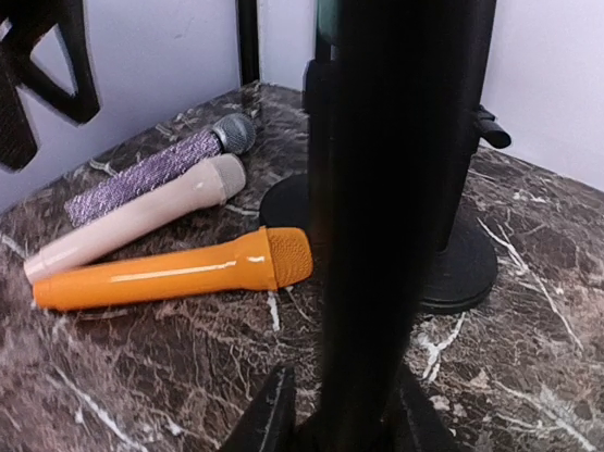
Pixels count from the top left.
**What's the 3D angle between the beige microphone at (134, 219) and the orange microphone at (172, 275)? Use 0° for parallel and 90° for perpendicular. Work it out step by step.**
Ends: right (242, 166); left (27, 276)
Axis, left to right (right, down, forward): [0.77, -0.46, 0.43]
Other ends: right (310, 249); left (34, 296)
Other axis, left to right: [0.98, -0.19, 0.07]
Result: 29 deg

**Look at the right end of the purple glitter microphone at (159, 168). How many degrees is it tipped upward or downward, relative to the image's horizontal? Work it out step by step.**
Ends: right (251, 121); left (70, 219)
Result: 28 deg up

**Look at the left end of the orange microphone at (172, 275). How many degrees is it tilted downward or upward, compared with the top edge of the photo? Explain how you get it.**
Ends: left (34, 296); right (310, 249)
Result: 10 deg down

